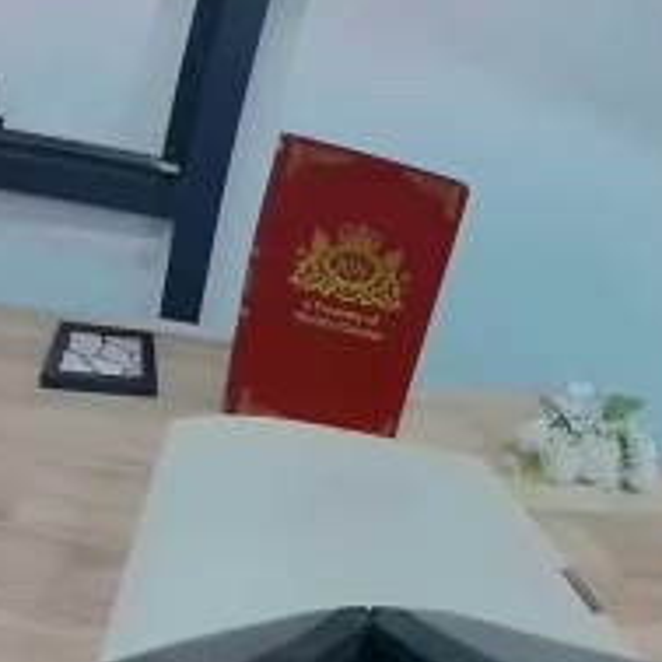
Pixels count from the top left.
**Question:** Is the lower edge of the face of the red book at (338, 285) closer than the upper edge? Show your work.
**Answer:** Normal (right, down, forward): (-0.03, 0.26, -0.96)
Result: Nope

